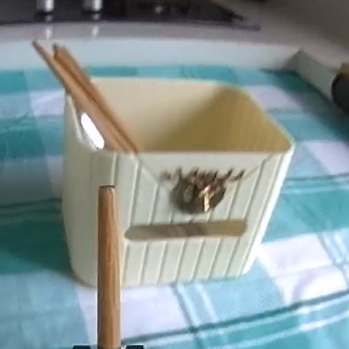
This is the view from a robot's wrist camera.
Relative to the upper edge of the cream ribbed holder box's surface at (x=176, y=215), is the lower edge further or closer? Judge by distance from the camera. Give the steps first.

Normal (right, down, forward): [0.28, 0.57, -0.77]
Result: Further

